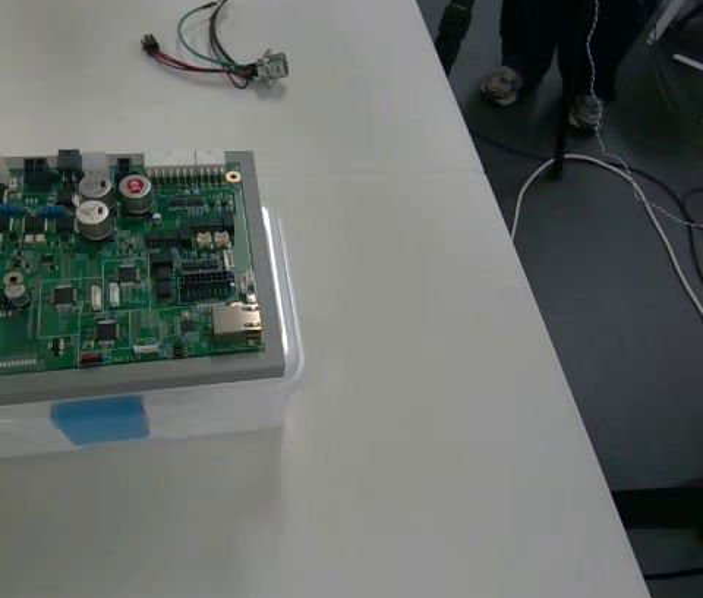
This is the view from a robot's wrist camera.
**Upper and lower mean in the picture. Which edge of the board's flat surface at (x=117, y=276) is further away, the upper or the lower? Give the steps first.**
Normal (right, down, forward): x=0.15, y=-0.52, z=-0.84
Result: The upper edge

